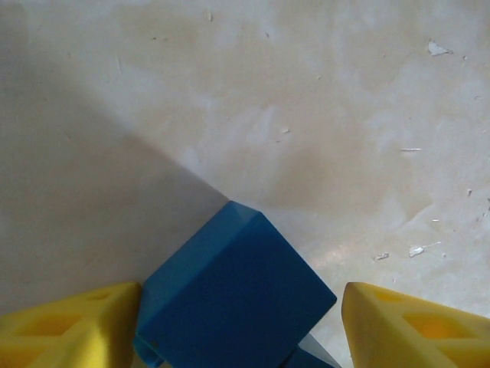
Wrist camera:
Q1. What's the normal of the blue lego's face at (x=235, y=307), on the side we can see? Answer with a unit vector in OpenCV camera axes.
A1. x=0.21, y=0.00, z=-0.98

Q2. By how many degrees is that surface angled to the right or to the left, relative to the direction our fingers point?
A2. 13 degrees right.

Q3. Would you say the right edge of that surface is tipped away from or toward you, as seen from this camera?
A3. Away.

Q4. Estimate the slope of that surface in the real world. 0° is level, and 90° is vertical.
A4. 3 degrees.

